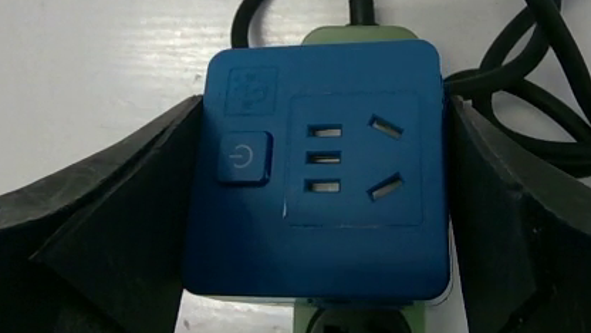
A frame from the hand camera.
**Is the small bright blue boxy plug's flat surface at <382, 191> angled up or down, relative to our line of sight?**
Up

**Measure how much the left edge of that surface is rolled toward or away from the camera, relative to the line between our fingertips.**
Away by 7 deg

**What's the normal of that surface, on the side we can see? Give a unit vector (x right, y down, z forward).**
(-0.22, -0.20, -0.96)

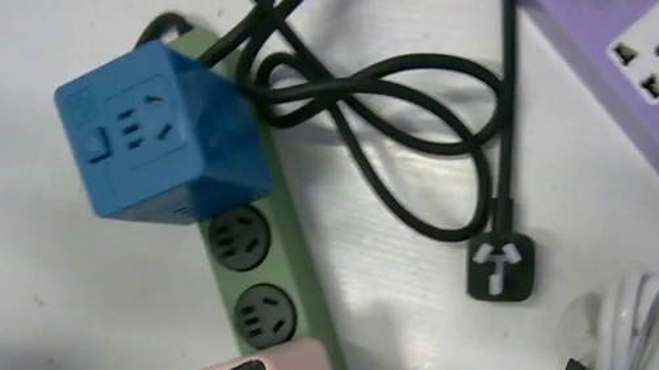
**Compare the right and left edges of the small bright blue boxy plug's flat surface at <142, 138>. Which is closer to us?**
Right

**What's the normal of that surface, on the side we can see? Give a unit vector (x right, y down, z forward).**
(-0.37, -0.11, -0.92)

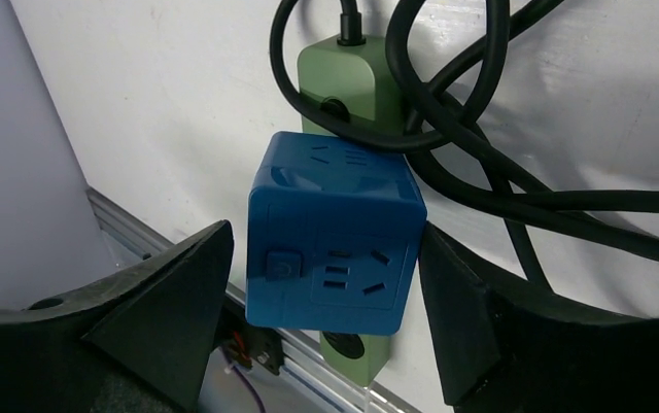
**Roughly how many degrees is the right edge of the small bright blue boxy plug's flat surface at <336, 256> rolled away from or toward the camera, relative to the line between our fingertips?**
Away by 2 deg

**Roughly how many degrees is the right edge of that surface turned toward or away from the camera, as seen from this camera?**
Away by 1 deg

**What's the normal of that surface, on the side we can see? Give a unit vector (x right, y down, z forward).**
(0.00, 0.45, -0.89)

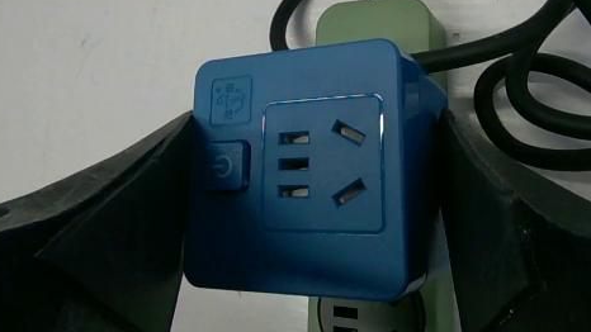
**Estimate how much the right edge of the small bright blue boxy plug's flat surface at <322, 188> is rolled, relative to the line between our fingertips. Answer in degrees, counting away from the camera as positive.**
-21

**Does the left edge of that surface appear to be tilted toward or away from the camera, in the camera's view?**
Away

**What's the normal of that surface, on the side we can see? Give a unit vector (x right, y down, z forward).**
(-0.45, -0.11, -0.89)

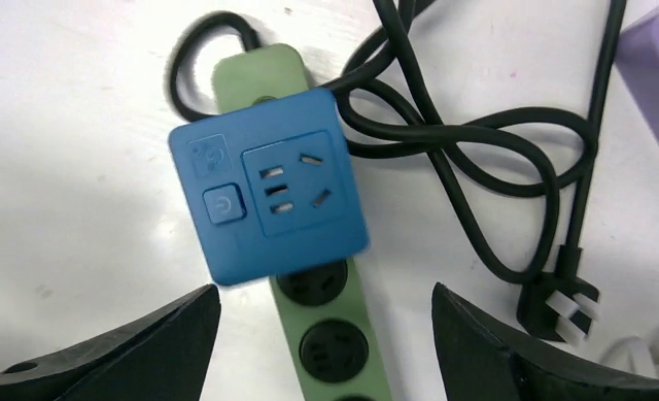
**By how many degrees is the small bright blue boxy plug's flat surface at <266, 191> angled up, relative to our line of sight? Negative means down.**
-4

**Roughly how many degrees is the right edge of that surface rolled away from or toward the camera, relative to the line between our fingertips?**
Toward by 1 deg

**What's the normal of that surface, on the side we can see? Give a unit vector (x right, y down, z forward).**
(-0.06, 0.09, -0.99)

